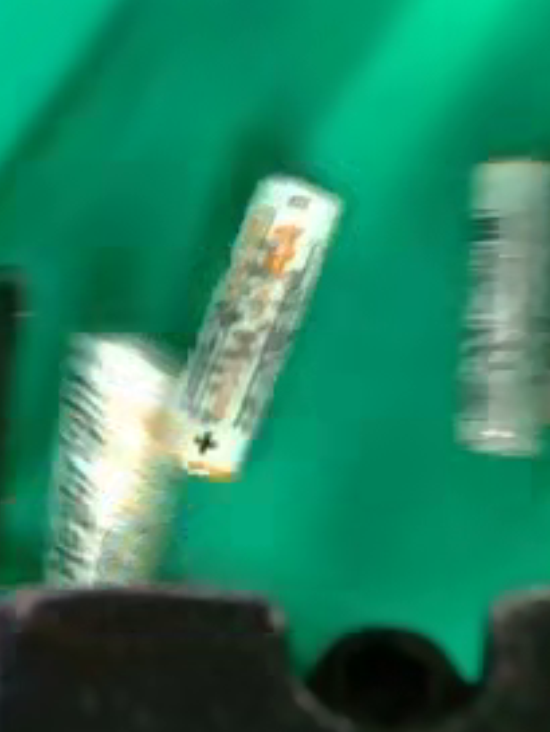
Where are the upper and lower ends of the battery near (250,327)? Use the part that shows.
(303,181) and (197,475)
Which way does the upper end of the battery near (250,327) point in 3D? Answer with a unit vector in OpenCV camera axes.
[0.34, -0.94, 0.01]
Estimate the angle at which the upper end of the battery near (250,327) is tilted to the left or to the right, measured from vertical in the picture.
Right by 20°
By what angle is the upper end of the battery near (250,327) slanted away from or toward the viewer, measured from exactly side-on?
Away by 2°
